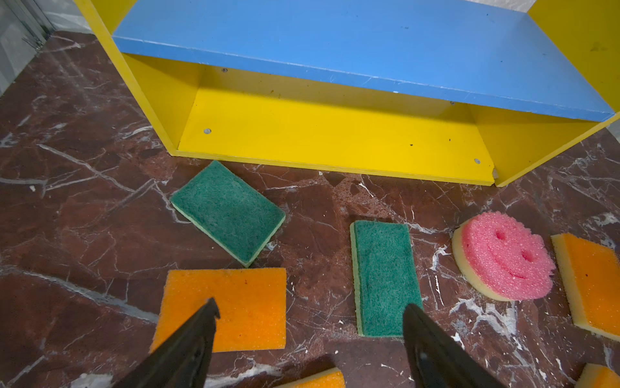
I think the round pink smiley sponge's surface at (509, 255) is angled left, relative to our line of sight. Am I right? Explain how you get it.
Normal (right, down, forward): [0.13, -0.48, -0.87]
Result: No
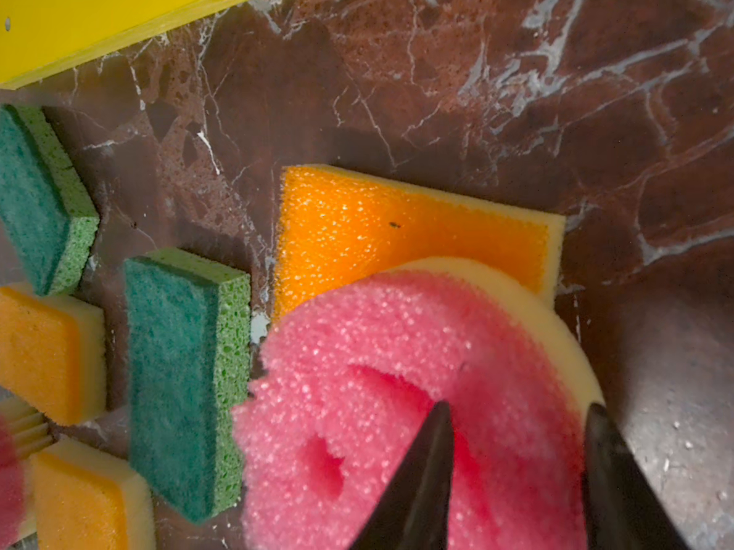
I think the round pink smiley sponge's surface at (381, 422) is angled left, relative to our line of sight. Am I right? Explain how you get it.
Normal (right, down, forward): [-0.67, 0.16, -0.72]
Result: Yes
